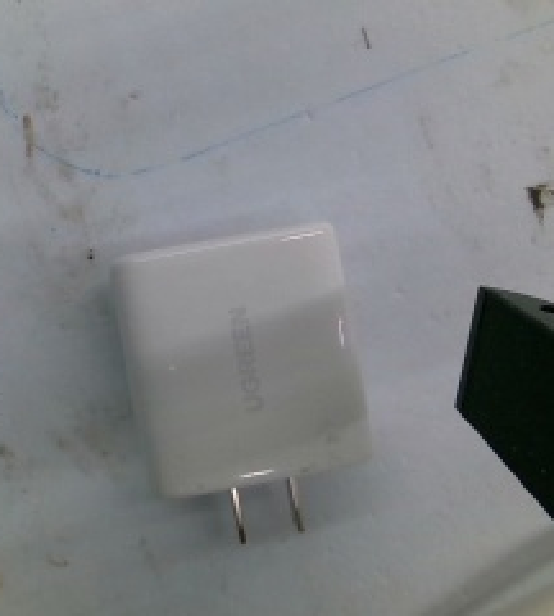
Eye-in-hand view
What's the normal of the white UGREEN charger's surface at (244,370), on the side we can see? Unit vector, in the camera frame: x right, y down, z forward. (0.18, -0.03, -0.98)
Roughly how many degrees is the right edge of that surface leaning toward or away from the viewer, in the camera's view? 7 degrees away
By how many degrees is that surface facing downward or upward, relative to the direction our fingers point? 19 degrees up
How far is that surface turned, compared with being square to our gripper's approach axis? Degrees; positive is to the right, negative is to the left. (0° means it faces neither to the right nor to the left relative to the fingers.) 0
